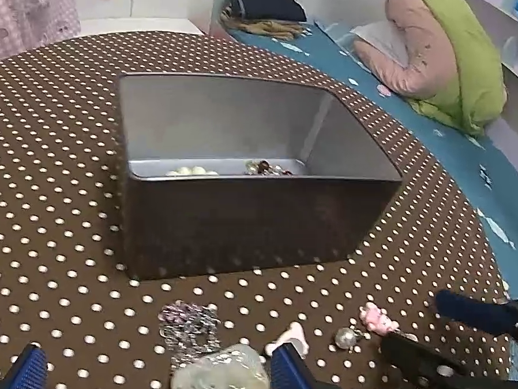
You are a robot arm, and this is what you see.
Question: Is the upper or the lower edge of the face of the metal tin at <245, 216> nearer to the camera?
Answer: Upper.

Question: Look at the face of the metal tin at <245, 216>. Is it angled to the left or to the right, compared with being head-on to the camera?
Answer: Right.

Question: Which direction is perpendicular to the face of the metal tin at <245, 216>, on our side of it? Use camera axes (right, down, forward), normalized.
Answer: [0.31, 0.70, -0.64]

